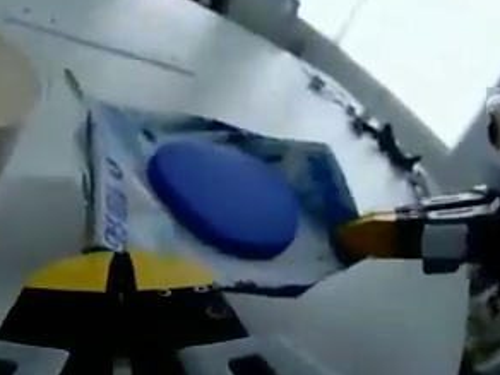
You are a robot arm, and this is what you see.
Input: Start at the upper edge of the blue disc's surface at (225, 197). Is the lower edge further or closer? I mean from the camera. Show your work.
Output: Normal (right, down, forward): x=0.56, y=-0.67, z=-0.49
Result: closer
